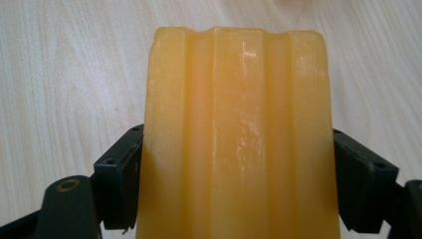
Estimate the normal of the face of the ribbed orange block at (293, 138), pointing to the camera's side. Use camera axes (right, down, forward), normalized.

(0.00, -0.15, -0.99)

